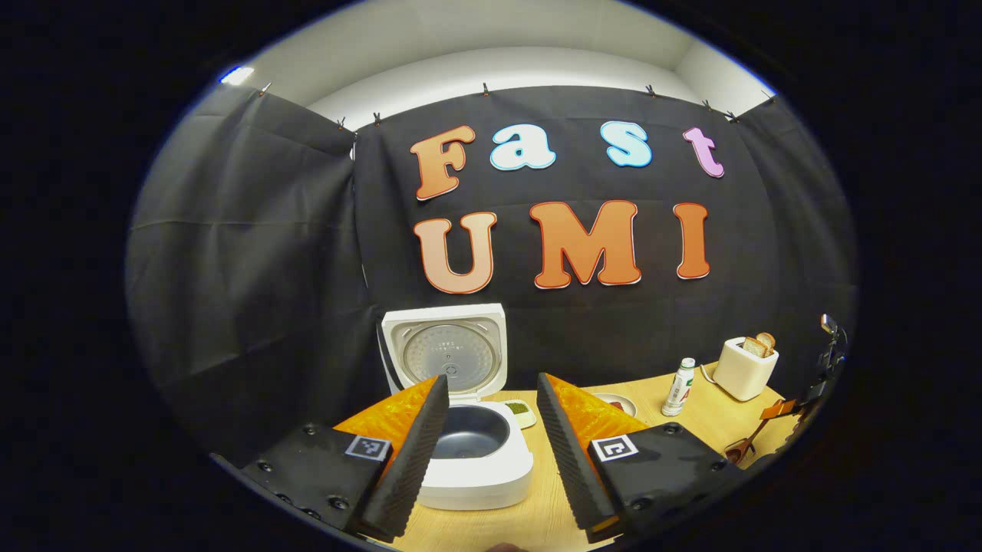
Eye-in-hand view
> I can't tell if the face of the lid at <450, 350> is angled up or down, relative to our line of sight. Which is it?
down
